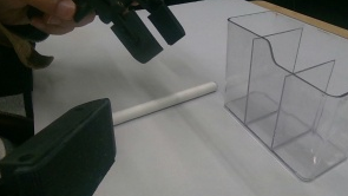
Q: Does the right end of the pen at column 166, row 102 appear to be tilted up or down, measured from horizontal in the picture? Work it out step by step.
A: Ends: right column 217, row 85; left column 112, row 119
Result: up
